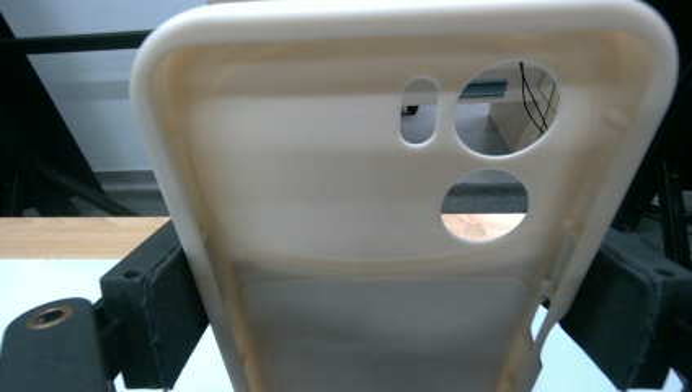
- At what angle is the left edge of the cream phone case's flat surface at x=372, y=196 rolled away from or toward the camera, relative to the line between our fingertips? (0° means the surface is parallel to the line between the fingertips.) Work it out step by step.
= Normal (right, down, forward): (-0.01, 0.48, -0.88)
Line between the fingertips: (1.00, 0.01, 0.01)
Result: 1° away
